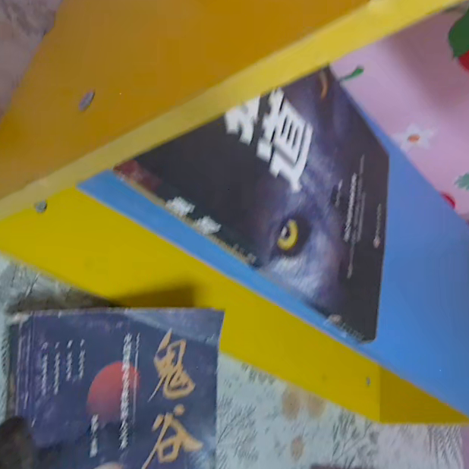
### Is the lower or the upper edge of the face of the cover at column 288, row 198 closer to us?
The lower edge

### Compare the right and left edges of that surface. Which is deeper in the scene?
The right edge

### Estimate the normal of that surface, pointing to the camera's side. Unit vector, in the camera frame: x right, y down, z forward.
(0.71, -0.12, -0.70)

